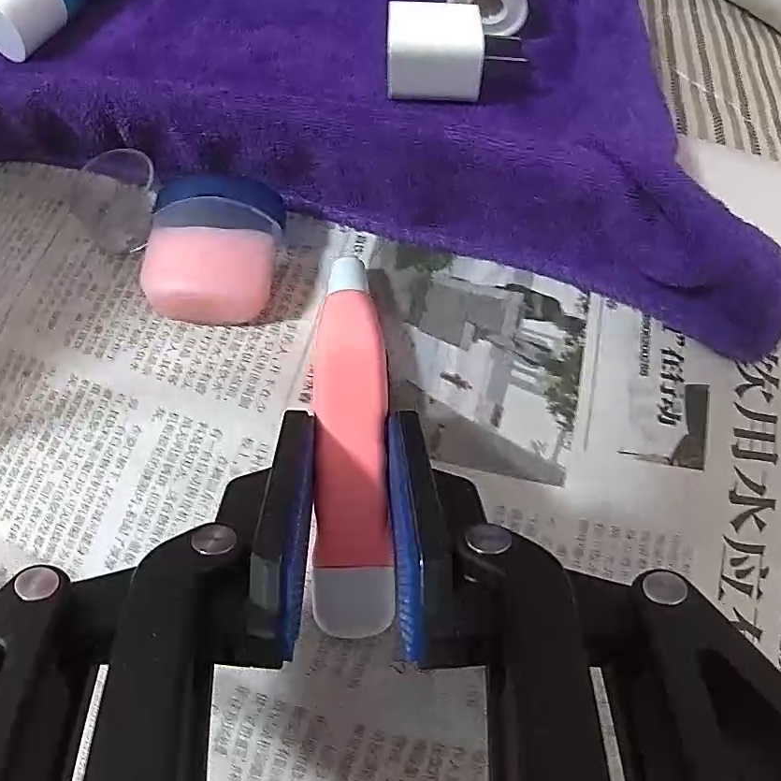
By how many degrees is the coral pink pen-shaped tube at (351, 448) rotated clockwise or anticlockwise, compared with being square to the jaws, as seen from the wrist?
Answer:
1° anticlockwise
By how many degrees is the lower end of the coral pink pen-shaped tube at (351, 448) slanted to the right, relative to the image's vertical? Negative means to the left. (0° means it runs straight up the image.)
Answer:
1
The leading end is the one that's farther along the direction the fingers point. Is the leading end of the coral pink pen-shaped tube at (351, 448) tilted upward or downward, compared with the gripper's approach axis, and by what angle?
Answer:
46° up
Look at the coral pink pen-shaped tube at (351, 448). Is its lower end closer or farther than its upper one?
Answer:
closer
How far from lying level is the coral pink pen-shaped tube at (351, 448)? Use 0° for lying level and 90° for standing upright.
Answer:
5°
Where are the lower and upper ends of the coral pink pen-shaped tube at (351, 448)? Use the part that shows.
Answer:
(353, 637) and (349, 256)
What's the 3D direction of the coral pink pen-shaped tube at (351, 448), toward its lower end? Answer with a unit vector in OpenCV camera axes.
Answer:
x=0.04, y=0.95, z=-0.31
